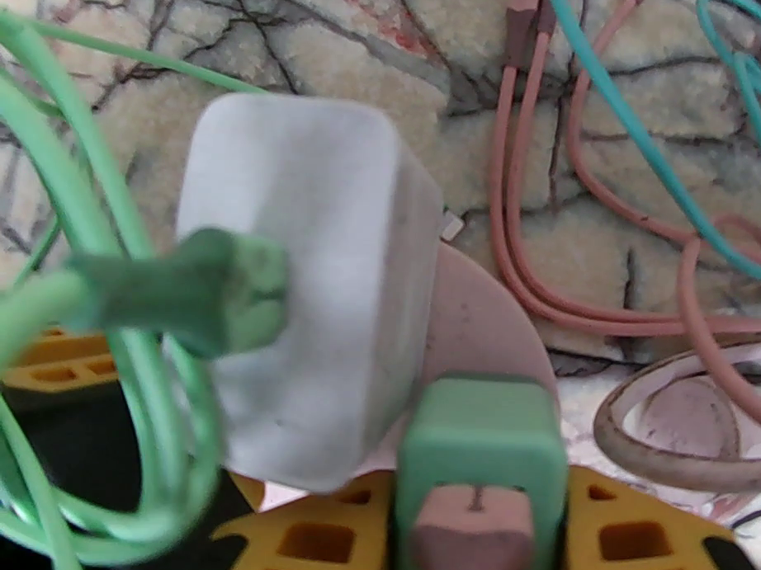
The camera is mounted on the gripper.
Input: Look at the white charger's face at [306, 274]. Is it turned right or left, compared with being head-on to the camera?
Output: left
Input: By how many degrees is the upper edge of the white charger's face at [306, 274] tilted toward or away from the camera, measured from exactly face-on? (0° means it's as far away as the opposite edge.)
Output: 1° toward
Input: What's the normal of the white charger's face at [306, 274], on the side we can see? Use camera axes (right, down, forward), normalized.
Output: [-0.19, 0.04, -0.98]
